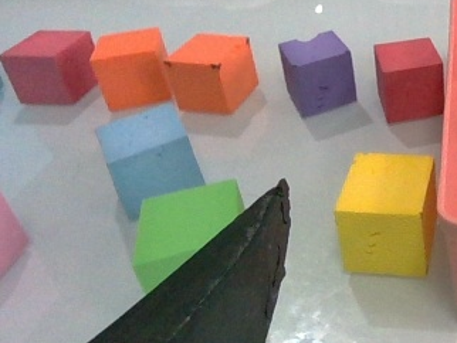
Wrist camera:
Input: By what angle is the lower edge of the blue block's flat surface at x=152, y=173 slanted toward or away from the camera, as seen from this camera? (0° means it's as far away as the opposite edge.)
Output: 34° away from the camera.
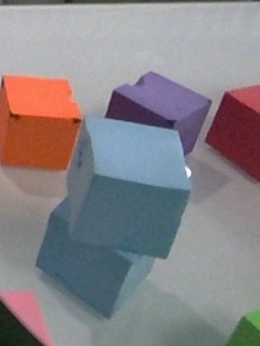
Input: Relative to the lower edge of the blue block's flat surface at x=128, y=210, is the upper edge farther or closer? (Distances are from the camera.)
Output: Closer.
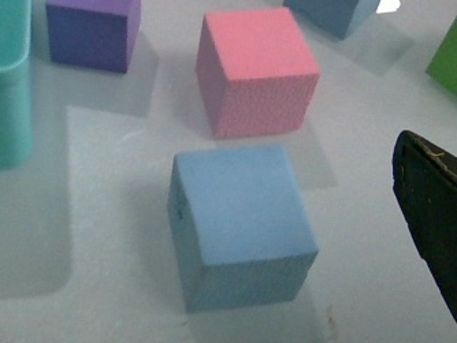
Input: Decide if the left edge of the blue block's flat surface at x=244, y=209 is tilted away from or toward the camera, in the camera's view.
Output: Toward the camera.
